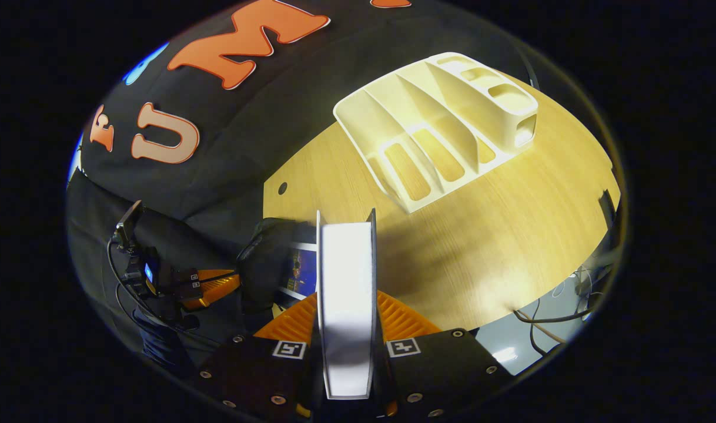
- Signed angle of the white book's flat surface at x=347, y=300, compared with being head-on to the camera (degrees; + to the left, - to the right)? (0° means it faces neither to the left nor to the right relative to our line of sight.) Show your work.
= Normal (right, down, forward): x=-0.01, y=-0.35, z=-0.94
Result: 3
